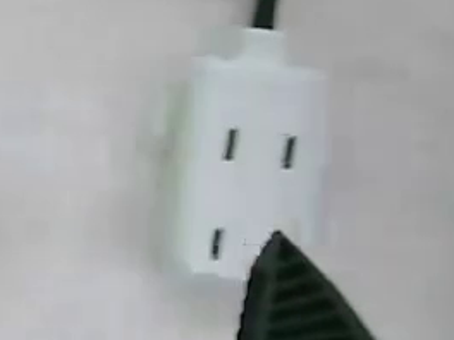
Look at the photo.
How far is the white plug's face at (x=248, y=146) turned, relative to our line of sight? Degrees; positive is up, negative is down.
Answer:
-6
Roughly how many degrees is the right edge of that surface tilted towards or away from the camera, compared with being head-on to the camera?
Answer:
5° away
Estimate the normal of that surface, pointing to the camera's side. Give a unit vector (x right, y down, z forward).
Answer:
(0.05, 0.14, -0.99)
